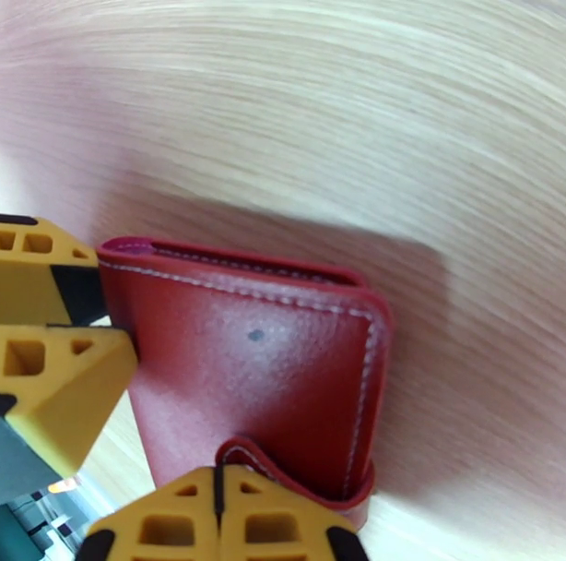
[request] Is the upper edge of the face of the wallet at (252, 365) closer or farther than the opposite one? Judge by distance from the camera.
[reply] closer
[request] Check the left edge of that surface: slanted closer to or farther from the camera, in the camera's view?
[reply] farther from the camera
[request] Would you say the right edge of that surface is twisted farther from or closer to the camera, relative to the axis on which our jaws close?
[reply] closer to the camera
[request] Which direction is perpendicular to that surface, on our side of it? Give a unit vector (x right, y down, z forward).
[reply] [-0.49, 0.31, -0.82]
